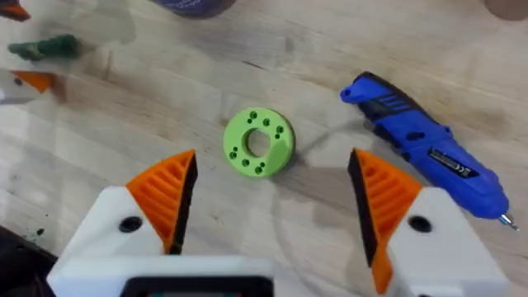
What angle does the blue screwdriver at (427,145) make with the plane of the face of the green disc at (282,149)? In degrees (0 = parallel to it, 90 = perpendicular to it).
4°

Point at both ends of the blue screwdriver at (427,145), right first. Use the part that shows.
(519,229) and (355,77)

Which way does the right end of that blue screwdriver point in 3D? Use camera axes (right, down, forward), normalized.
[0.66, 0.72, -0.22]

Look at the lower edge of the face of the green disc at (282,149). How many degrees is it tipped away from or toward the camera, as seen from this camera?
away by 2°

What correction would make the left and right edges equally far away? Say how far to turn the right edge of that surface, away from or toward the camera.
turn it away from the camera by 10°

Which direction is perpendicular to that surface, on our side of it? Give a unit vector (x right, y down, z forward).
[-0.24, 0.03, -0.97]

